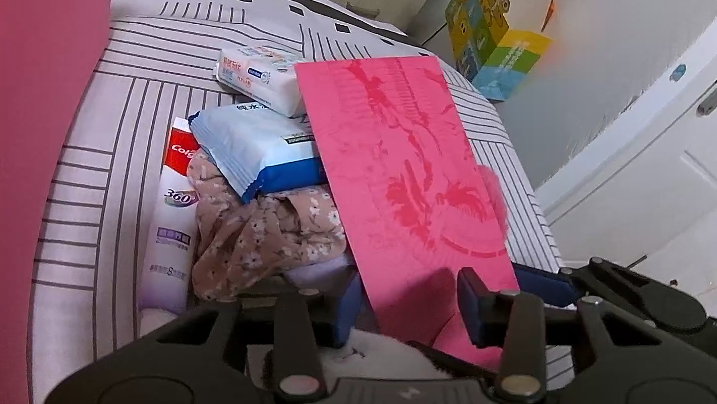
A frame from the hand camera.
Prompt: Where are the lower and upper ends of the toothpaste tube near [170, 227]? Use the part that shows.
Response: [166, 335] and [187, 119]

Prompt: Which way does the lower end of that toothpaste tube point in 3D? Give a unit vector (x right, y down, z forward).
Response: (0.20, 0.78, -0.60)

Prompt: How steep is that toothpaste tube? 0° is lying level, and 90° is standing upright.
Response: 7°

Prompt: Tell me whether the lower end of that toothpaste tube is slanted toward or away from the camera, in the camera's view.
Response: Toward

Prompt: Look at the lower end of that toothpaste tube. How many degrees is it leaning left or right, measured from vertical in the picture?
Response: 6° left

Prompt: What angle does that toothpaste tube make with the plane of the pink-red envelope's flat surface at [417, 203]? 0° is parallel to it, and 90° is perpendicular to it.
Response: 26°

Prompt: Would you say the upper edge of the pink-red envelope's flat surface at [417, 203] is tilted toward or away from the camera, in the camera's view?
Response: Away

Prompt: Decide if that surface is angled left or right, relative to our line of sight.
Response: Right

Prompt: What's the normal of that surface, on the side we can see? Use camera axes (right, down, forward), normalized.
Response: (0.17, -0.21, -0.96)

